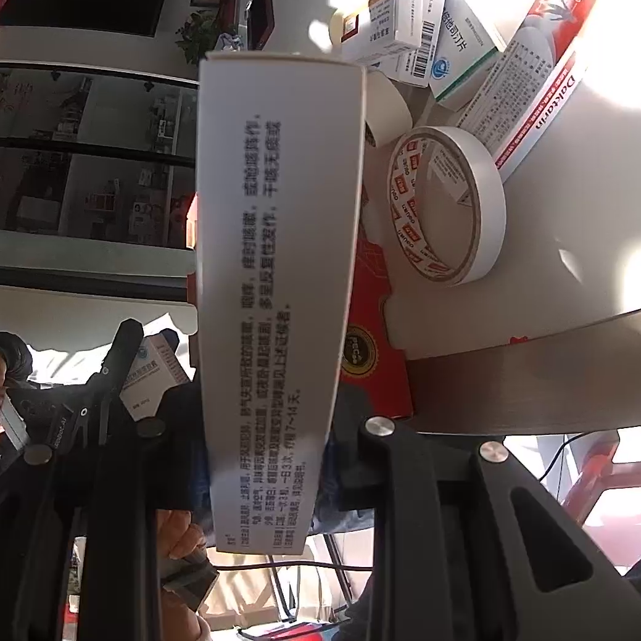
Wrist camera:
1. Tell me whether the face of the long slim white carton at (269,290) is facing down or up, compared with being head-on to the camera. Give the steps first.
Normal (right, down, forward): [0.11, 0.46, -0.88]
Result: down
